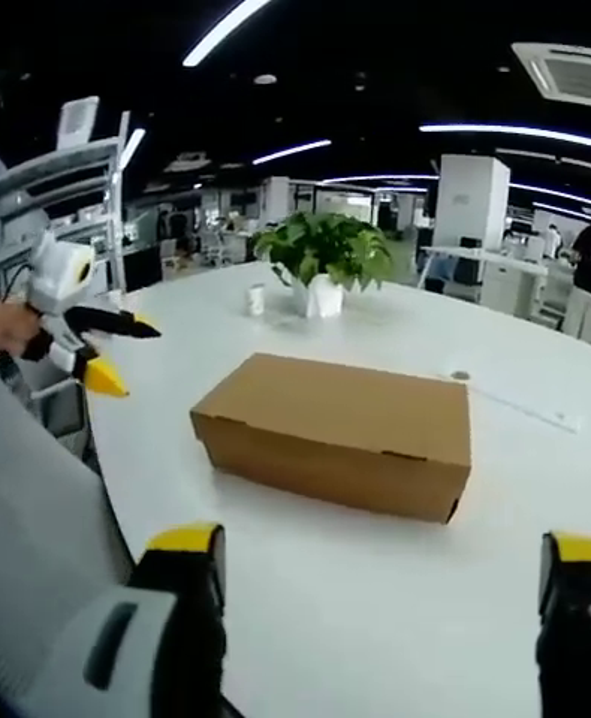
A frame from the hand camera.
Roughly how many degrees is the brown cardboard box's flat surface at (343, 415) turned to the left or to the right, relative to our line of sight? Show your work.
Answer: Normal (right, down, forward): x=-0.06, y=-0.90, z=-0.43
Result: 0 degrees
